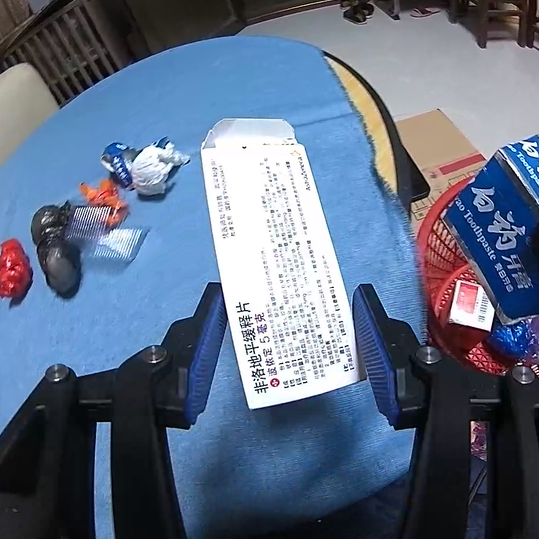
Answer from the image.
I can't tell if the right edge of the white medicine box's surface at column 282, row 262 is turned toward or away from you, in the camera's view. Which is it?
away from me

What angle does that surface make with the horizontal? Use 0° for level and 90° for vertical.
29 degrees

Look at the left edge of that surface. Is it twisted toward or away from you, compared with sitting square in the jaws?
toward me

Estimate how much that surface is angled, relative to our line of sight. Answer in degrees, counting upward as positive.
16

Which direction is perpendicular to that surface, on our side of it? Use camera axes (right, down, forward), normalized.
(0.15, -0.24, -0.96)

